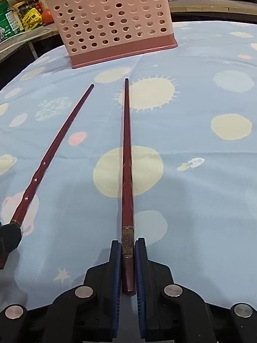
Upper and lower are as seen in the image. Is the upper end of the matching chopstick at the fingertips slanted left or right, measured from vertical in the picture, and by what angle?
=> Left by 1 degree
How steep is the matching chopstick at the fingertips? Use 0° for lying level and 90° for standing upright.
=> 1 degree
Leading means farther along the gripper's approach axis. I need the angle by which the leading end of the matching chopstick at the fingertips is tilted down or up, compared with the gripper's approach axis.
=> Up by 37 degrees
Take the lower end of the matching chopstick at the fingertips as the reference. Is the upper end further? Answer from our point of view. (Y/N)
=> Y
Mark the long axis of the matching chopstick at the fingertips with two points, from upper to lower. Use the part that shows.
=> (126, 78) and (128, 295)
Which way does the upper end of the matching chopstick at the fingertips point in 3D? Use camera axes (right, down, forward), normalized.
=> [-0.01, -0.73, 0.68]
